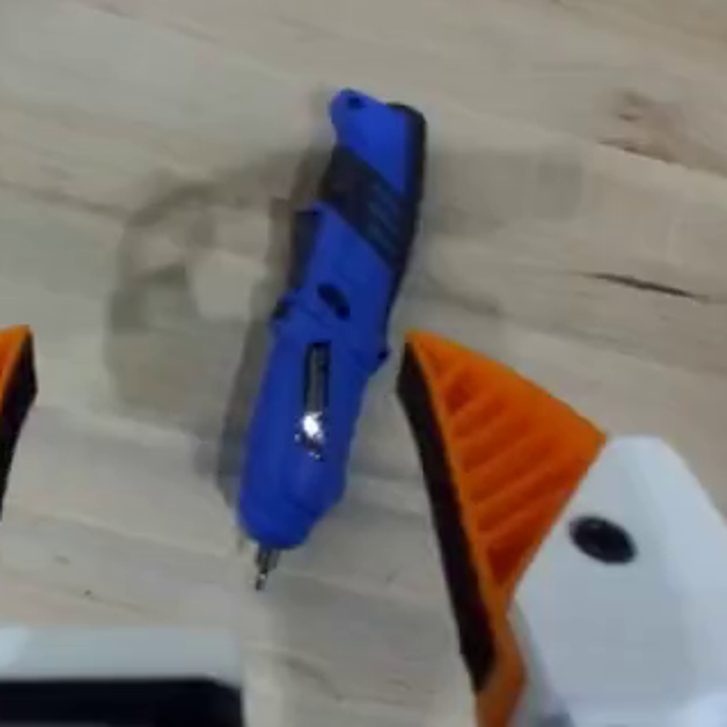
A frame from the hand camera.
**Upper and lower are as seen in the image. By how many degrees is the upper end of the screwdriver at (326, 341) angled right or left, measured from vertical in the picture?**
right by 15 degrees

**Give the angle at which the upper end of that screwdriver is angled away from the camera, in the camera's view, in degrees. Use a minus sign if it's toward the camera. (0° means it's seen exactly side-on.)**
-3

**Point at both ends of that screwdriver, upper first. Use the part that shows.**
(393, 98) and (259, 584)

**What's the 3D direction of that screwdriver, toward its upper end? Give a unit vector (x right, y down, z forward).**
x=0.27, y=-0.96, z=-0.06

